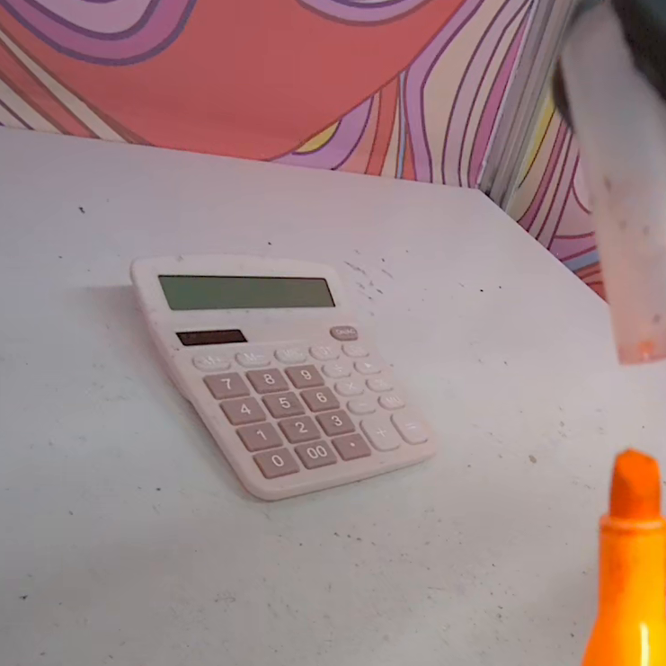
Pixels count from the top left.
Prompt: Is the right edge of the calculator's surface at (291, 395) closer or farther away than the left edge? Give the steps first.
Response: Normal (right, down, forward): [0.30, -0.73, -0.61]
Result: farther away

